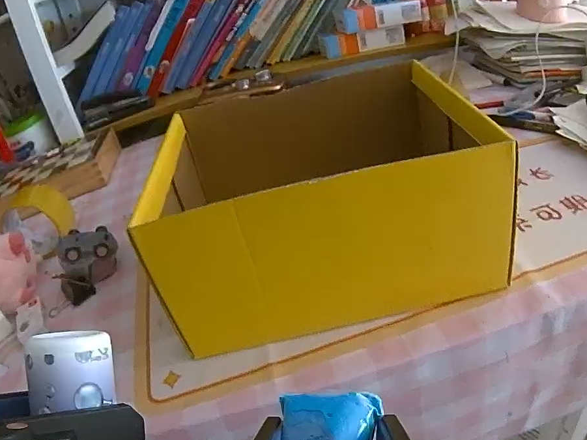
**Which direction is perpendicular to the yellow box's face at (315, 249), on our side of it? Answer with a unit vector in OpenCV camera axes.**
x=0.09, y=0.52, z=-0.85

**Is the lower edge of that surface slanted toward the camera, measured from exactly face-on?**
No.

